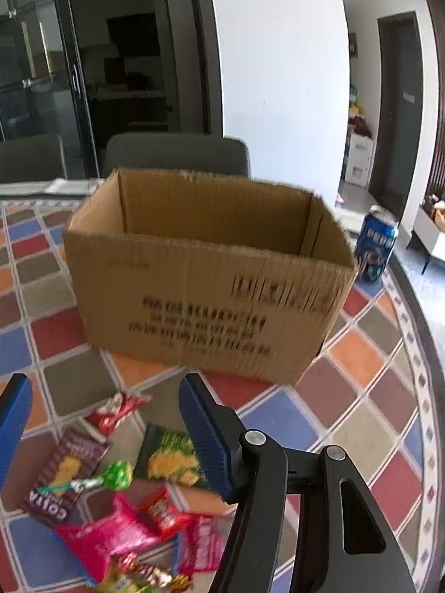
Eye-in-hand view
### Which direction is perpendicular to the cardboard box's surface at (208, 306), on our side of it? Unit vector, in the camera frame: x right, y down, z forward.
[-0.10, 0.68, -0.73]

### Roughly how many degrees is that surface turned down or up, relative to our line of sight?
down by 45 degrees

